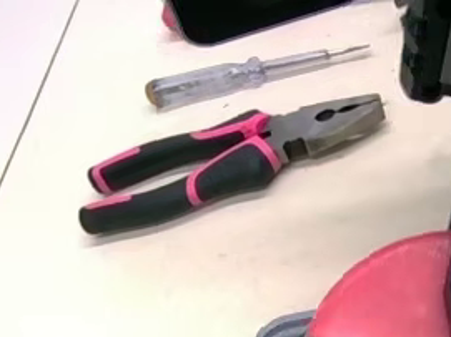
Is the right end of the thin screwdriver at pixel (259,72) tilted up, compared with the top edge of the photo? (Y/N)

Y

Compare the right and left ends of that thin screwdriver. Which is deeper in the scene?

Left

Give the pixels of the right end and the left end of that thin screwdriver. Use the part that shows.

(369,48) and (147,96)

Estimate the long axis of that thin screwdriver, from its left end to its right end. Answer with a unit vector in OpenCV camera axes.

[0.93, -0.20, -0.31]

